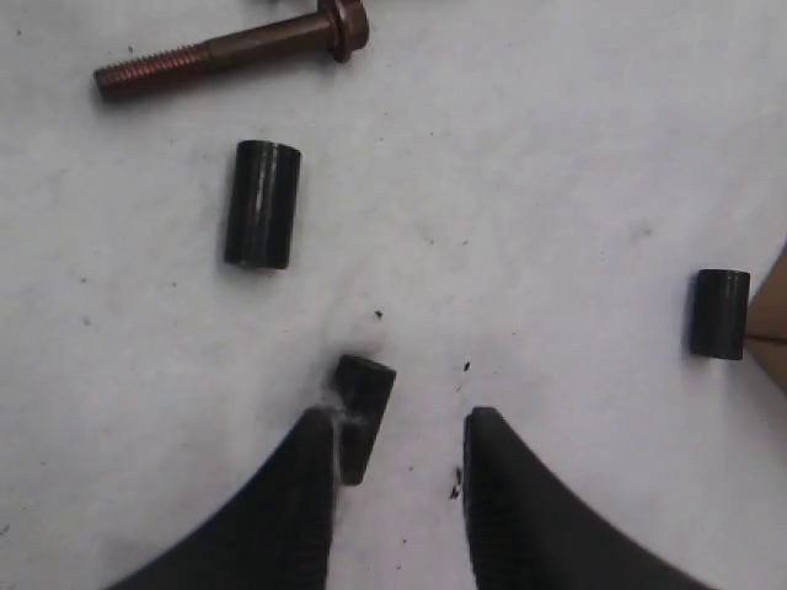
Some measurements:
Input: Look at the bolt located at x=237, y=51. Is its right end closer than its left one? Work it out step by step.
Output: Ends: right x=368, y=21; left x=96, y=84
Axis, left to right (right, down, forward): x=0.88, y=-0.36, z=0.30
Result: No
